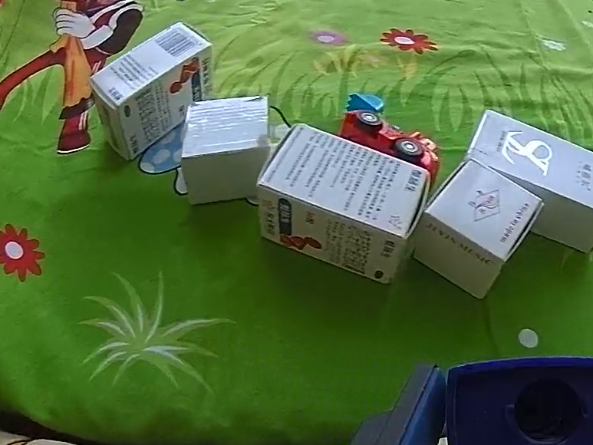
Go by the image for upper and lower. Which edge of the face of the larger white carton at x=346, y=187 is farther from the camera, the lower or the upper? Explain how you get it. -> Normal (right, down, forward): (-0.02, -0.54, -0.84)
Result: The upper edge.
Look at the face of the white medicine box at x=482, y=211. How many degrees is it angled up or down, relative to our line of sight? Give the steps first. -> Normal (right, down, forward): (-0.11, -0.54, -0.83)
Result: Up by 35°.
